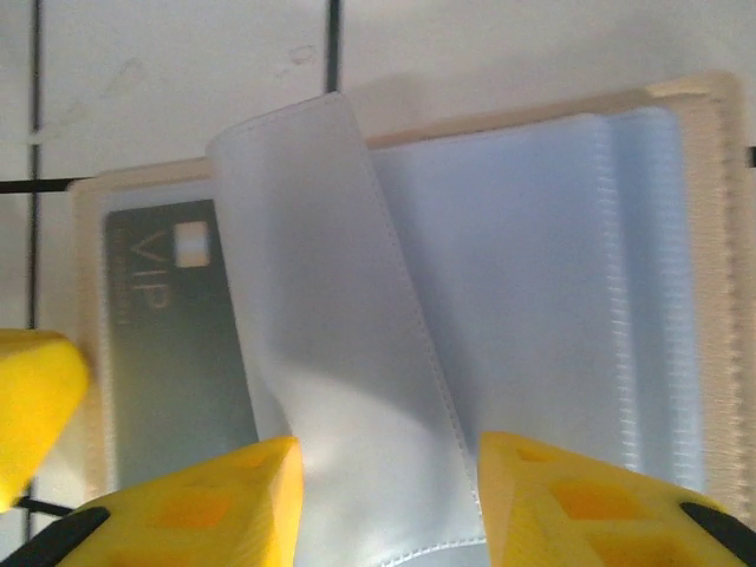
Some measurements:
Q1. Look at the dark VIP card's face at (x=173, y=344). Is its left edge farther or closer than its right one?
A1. farther

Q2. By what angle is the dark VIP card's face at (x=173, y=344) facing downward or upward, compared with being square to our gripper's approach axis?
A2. 23° upward

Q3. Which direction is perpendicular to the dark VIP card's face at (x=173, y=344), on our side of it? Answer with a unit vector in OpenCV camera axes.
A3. (-0.31, 0.05, -0.95)

